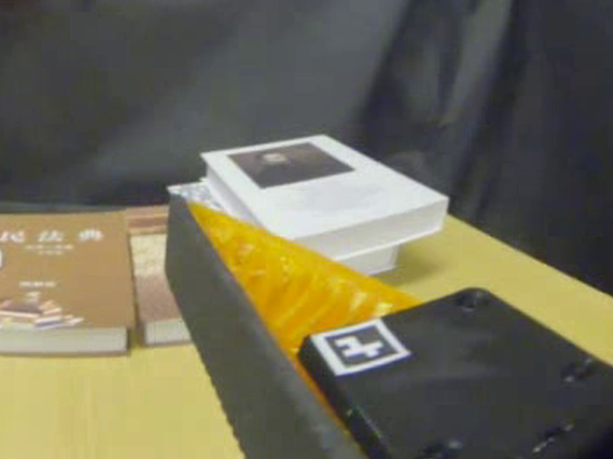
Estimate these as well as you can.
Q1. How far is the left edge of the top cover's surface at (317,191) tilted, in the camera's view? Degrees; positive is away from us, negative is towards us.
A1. -3

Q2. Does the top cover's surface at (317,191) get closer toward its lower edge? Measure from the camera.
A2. Yes.

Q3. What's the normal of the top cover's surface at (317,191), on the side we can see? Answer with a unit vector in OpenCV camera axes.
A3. (0.03, -0.87, -0.49)

